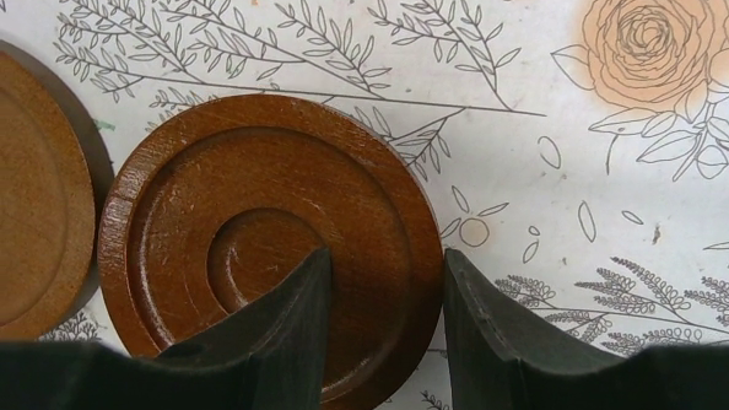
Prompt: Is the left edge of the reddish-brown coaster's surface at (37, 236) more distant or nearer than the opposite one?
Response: More distant.

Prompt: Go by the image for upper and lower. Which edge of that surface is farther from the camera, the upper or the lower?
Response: The lower edge.

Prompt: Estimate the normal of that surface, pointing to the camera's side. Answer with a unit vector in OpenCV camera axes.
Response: (-0.23, 0.15, -0.96)

